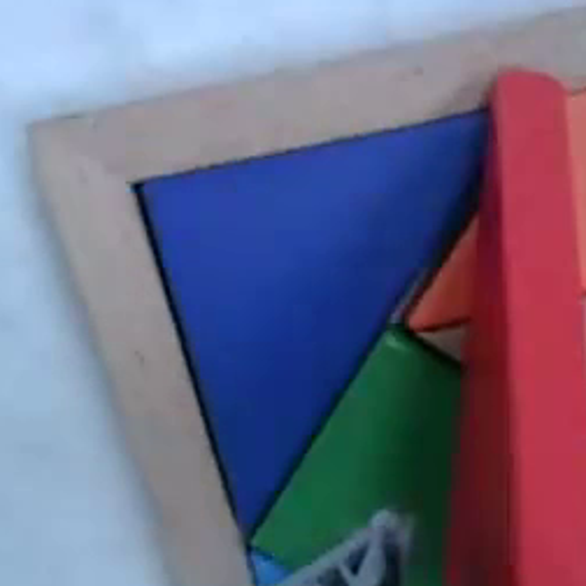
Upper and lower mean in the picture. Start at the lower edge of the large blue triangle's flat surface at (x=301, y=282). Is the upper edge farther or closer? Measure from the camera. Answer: Closer.
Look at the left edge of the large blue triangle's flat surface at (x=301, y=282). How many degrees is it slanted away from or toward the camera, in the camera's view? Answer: 4 degrees away from the camera.
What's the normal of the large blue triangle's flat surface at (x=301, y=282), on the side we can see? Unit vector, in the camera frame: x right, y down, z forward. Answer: (-0.08, 0.17, -0.98)
